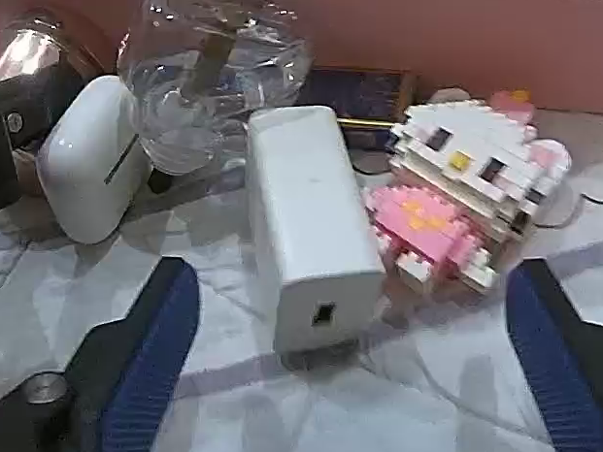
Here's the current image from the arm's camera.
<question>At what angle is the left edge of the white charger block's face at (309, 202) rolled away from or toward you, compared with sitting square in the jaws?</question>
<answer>toward me by 3 degrees</answer>
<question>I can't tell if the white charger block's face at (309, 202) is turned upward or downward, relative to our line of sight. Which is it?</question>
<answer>upward</answer>
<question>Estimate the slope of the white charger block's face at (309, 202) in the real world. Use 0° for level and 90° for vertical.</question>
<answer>12 degrees</answer>
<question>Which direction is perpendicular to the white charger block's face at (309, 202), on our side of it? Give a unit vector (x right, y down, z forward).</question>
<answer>[-0.01, -0.50, -0.86]</answer>
